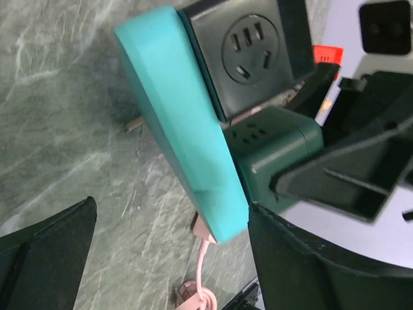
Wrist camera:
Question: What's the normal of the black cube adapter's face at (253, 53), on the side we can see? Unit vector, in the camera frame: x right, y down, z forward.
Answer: x=0.40, y=0.34, z=-0.85

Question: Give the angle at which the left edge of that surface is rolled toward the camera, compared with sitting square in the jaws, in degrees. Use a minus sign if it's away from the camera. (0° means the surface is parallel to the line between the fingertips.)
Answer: 20

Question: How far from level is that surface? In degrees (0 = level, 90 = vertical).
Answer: 33°

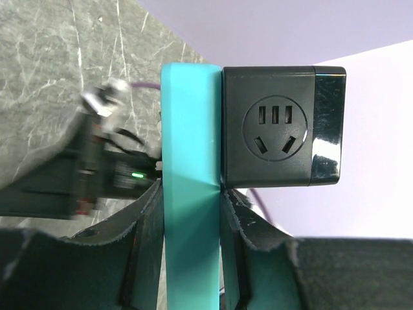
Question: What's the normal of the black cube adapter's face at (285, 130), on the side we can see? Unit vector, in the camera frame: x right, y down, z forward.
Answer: x=0.02, y=0.15, z=-0.99

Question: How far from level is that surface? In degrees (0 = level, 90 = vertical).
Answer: 61°

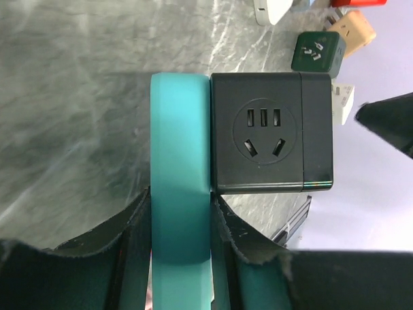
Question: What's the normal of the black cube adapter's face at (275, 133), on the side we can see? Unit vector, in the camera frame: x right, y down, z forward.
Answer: x=0.09, y=-0.07, z=-0.99

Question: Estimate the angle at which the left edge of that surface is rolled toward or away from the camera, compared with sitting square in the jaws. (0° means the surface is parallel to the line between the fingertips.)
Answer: toward by 3°

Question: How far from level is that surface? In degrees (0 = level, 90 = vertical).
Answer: 53°

